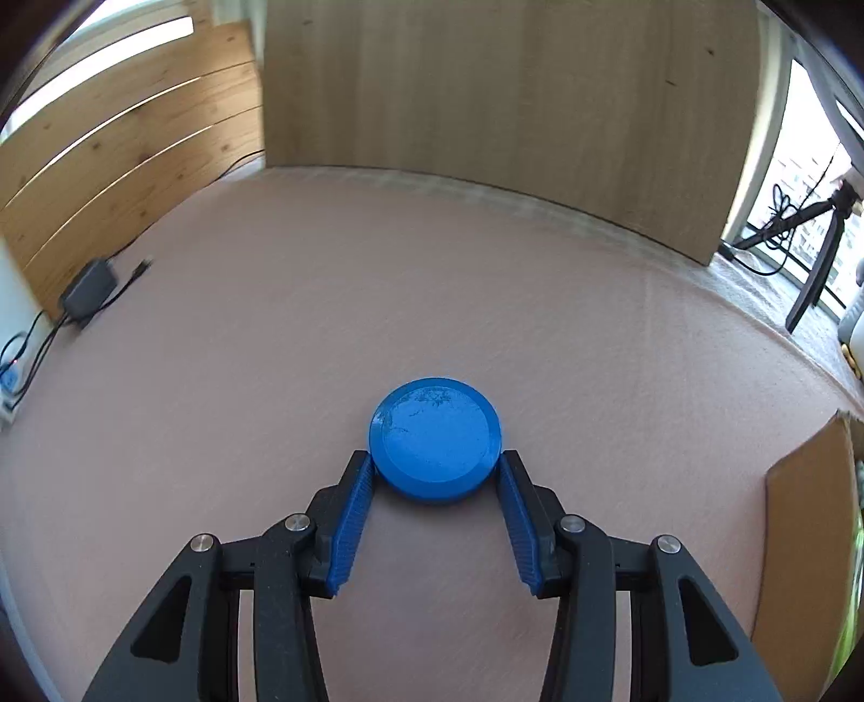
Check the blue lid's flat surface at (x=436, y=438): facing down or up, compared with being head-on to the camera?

Up.

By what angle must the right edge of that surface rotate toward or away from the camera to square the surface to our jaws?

Turn it 1 degree away from the camera.

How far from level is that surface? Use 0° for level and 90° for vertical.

3 degrees.

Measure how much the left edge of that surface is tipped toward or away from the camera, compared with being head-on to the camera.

1 degree away.

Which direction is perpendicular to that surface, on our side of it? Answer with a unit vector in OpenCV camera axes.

x=-0.02, y=-0.59, z=-0.81

